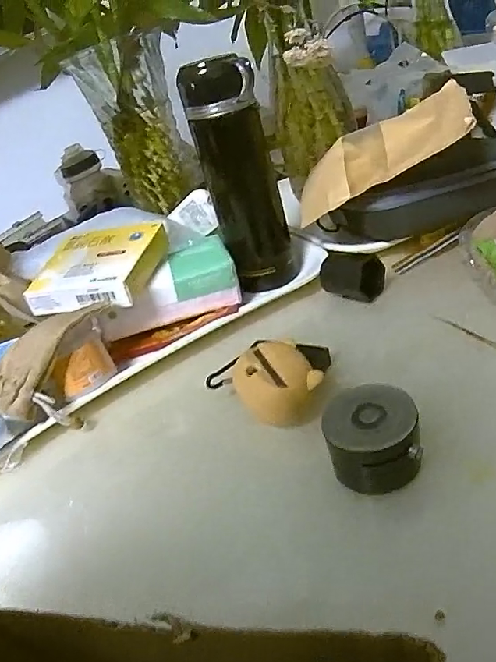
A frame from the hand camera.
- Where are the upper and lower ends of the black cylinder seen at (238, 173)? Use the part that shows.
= (209, 58) and (267, 290)
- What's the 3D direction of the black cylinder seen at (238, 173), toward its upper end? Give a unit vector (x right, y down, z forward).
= (-0.23, -0.83, -0.50)
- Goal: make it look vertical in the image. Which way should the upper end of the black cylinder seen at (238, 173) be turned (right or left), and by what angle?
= Turn it right by 14°.
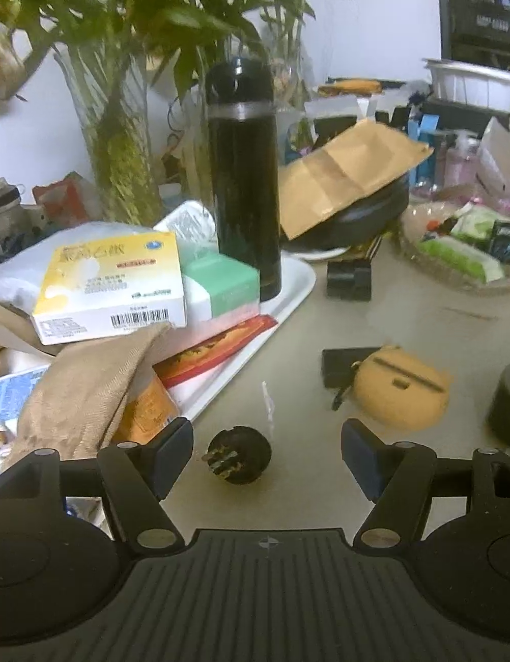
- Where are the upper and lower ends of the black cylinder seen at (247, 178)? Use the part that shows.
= (233, 58) and (261, 301)
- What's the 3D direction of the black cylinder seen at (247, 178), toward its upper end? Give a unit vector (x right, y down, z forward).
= (-0.11, -0.80, -0.59)
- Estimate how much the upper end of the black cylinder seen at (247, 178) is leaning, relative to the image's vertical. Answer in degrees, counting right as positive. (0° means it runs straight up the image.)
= -7
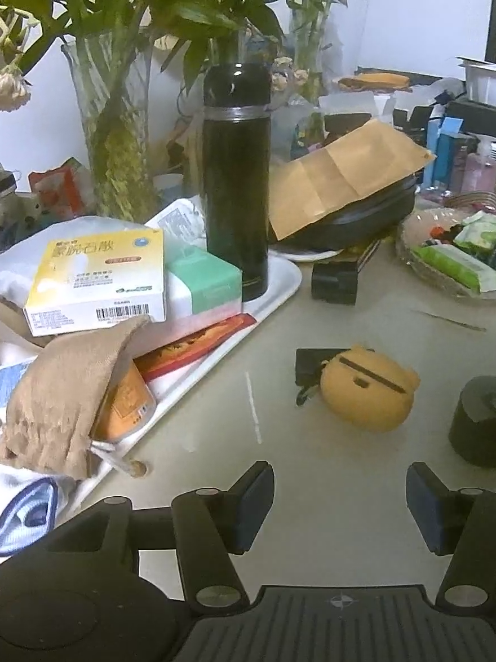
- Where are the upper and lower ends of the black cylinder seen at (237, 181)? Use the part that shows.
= (235, 63) and (245, 300)
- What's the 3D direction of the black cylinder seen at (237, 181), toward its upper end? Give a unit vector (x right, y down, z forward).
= (-0.09, -0.81, -0.58)
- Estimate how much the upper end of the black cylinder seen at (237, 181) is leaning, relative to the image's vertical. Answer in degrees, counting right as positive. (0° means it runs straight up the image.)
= -3
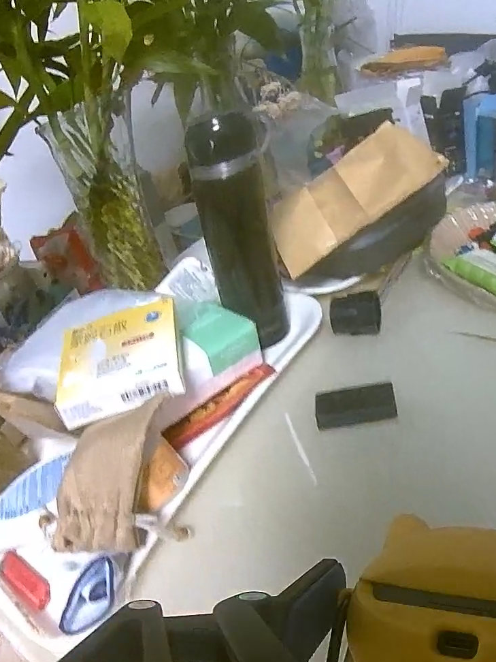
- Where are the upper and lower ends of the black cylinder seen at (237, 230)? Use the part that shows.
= (216, 113) and (264, 347)
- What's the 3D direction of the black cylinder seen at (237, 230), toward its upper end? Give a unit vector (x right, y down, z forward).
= (-0.25, -0.82, -0.51)
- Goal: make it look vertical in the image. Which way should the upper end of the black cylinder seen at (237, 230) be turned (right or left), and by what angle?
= Turn it right by 12°.
